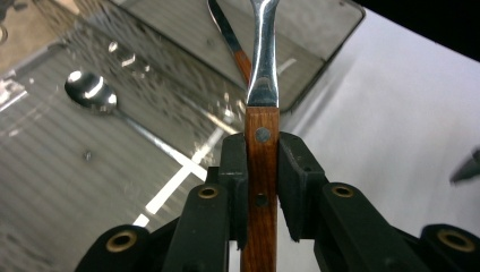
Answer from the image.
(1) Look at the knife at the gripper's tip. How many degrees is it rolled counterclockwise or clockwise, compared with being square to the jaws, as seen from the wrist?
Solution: 0°
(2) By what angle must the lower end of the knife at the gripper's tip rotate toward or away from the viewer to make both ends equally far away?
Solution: turn it toward the viewer by 6°
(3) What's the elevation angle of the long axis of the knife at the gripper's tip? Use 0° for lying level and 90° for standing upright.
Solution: 29°
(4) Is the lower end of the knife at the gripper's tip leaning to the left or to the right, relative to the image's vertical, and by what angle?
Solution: left by 1°
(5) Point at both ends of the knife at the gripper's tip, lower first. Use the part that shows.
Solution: (261, 271) and (264, 0)
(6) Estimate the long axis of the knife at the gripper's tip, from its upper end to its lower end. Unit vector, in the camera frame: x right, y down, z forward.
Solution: x=-0.01, y=1.00, z=0.07
